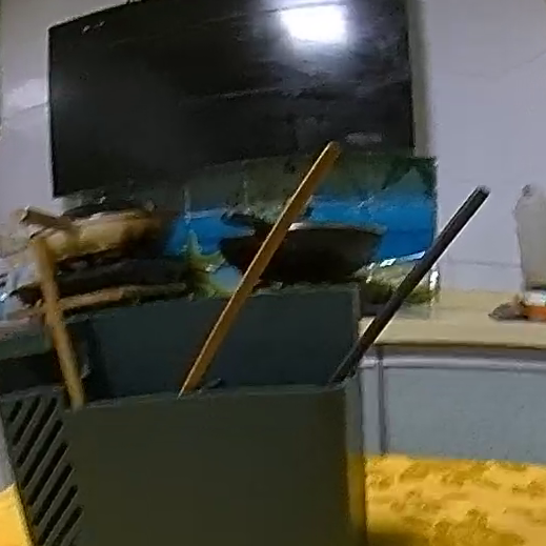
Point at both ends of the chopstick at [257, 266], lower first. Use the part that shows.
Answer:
[184, 396] and [337, 143]
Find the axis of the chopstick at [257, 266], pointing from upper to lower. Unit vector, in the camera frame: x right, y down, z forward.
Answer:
x=-0.48, y=0.85, z=0.23
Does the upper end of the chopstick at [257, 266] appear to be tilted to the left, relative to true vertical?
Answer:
Nope
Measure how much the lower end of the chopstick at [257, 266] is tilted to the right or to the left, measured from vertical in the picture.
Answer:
To the left by 31 deg
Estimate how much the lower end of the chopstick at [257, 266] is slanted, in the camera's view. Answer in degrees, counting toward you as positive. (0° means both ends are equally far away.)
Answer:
-14
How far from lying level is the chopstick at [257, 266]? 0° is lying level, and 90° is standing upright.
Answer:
53 deg
